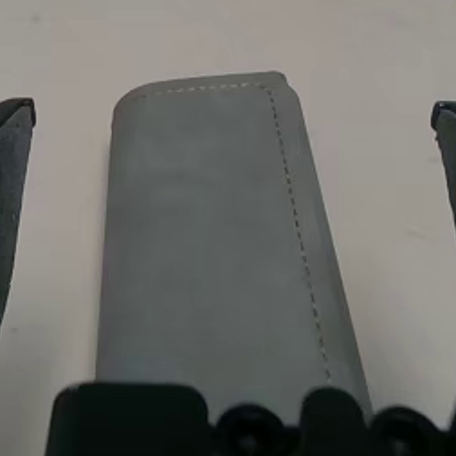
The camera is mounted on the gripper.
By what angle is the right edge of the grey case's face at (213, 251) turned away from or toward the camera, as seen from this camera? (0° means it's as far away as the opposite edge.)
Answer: 5° toward the camera
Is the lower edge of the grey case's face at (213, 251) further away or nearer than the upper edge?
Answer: nearer
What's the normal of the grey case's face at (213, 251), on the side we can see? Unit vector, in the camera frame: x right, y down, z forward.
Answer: [-0.05, -0.60, -0.80]
